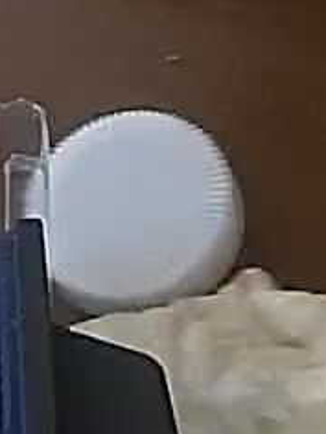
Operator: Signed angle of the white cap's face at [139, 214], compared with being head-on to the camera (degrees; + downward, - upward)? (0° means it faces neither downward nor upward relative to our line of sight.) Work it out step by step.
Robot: Normal (right, down, forward): x=-0.23, y=-0.39, z=-0.89
Result: -24
